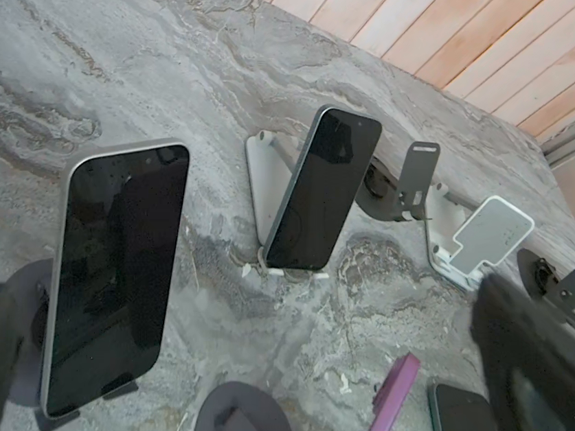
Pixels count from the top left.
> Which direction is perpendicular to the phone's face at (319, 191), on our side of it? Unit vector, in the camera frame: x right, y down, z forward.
(0.44, 0.54, -0.71)
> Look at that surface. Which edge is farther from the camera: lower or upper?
Lower
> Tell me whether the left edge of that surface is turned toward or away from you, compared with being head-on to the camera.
Toward
